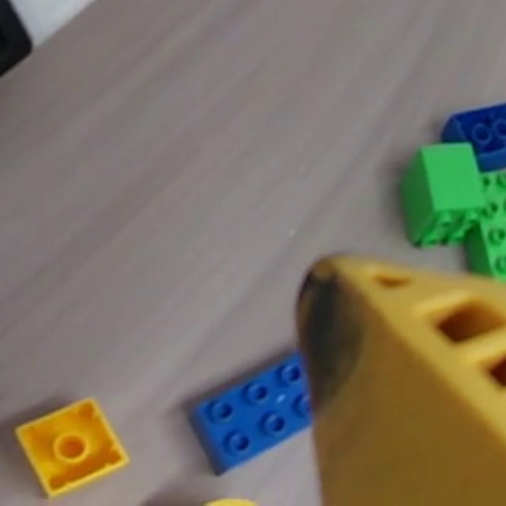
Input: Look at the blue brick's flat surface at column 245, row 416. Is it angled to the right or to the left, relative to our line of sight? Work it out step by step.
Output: Normal (right, down, forward): x=0.19, y=-0.46, z=-0.87
Result: To the right
